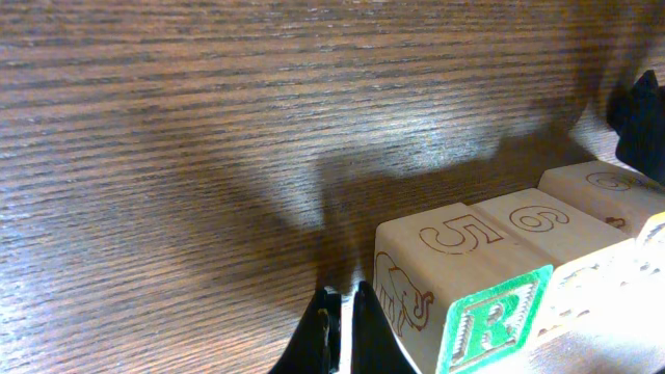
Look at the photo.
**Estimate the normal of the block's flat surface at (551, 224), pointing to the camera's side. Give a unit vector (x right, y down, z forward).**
[0.01, -0.86, -0.50]

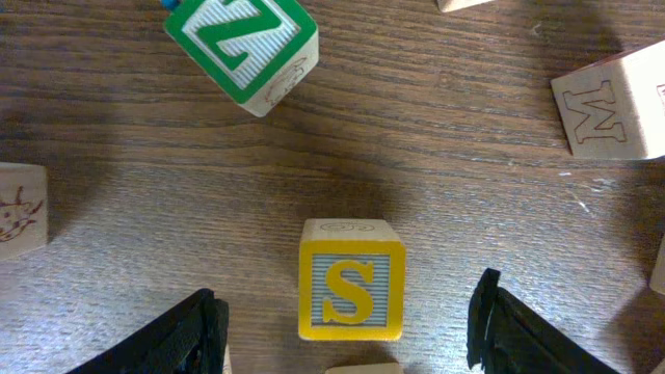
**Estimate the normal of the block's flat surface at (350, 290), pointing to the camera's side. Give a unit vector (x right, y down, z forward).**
[0.03, 0.09, -1.00]

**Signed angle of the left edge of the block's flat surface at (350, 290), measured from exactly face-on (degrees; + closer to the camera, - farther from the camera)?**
5

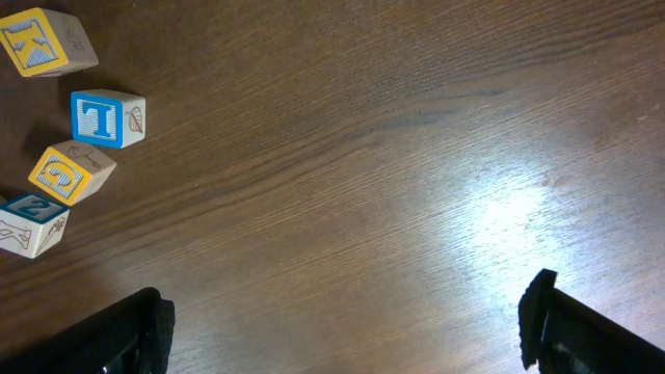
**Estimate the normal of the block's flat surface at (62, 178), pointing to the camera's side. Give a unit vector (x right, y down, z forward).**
[0.05, 0.33, -0.94]

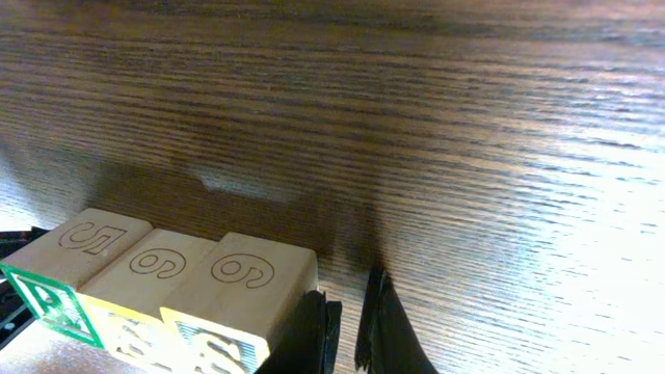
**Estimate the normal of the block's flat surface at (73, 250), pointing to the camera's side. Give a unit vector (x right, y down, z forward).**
[-0.05, -0.79, -0.61]

